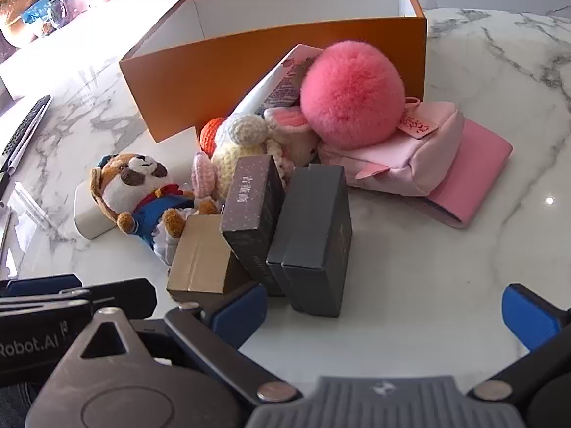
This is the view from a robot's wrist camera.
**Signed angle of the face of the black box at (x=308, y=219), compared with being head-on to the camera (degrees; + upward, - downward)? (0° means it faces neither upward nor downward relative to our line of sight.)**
35

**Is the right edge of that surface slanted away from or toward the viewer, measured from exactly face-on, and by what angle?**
Toward the viewer by 14 degrees

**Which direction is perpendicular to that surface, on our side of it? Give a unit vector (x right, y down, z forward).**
[-0.25, -0.57, -0.78]

